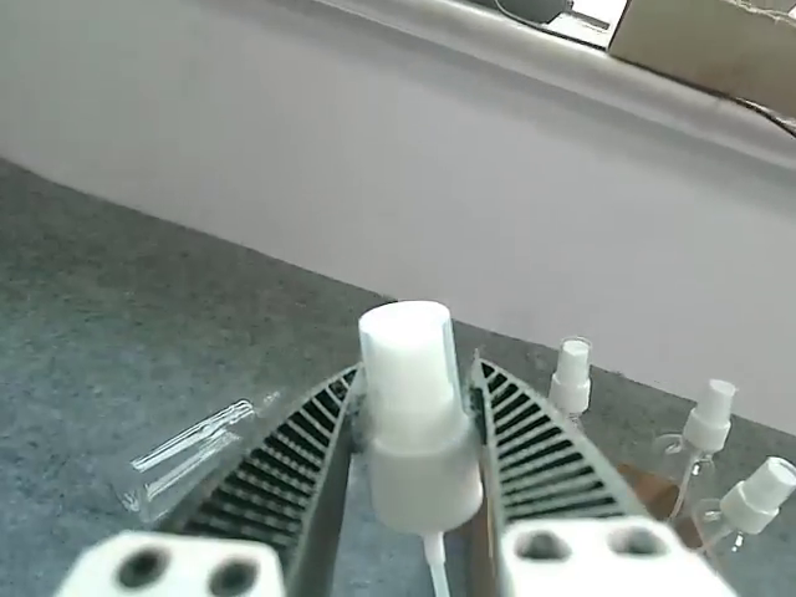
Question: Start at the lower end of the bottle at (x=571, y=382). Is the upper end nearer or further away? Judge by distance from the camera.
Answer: Nearer.

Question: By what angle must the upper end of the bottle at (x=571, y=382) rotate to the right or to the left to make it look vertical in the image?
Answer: Turn it left by 4°.

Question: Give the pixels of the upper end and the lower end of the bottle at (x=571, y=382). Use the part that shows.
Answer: (x=575, y=336) and (x=568, y=428)

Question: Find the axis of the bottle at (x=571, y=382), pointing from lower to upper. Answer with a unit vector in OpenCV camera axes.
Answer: x=-0.01, y=-0.97, z=-0.26

